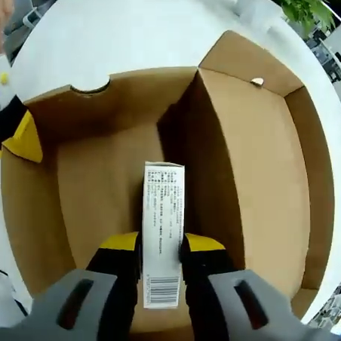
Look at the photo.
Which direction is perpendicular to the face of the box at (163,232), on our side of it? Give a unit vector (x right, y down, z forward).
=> [0.18, -0.11, -0.98]
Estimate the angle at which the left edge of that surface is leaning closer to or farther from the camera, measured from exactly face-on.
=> 8 degrees closer.
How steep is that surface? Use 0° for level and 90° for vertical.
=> 3 degrees.
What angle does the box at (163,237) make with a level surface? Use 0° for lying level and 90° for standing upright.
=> 3 degrees.
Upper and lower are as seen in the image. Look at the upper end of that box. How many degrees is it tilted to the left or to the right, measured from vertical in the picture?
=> 2 degrees right.
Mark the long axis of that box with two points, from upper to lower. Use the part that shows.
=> (165,162) and (159,309)
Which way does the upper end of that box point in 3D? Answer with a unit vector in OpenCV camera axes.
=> [0.01, -0.99, 0.11]
